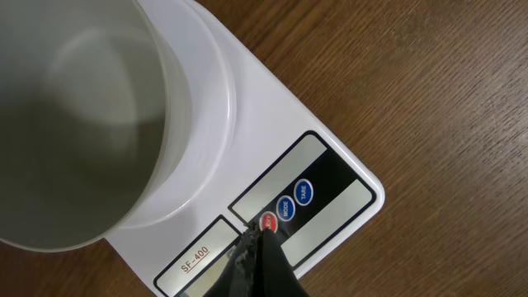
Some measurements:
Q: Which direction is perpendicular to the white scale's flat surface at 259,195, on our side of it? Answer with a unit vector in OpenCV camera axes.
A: (-0.12, 0.12, -0.99)
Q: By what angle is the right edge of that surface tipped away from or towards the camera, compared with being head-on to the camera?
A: towards the camera by 8 deg
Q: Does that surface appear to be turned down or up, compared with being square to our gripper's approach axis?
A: up
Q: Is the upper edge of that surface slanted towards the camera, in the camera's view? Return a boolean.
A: true
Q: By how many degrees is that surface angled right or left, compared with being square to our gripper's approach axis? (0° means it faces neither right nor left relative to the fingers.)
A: left by 7 deg
